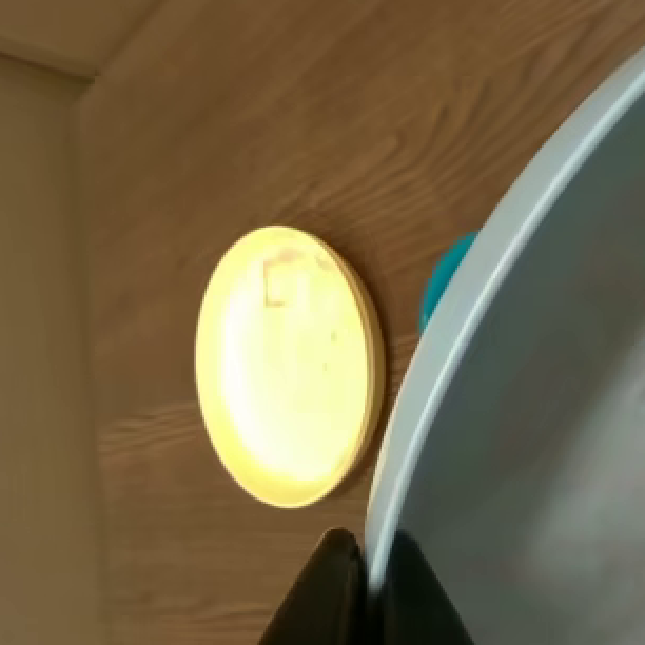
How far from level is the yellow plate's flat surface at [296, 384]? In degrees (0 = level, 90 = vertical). 1 degree
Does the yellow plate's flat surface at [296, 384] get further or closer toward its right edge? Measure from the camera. closer
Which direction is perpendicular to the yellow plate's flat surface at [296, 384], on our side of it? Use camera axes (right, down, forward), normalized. [-0.75, -0.02, -0.67]
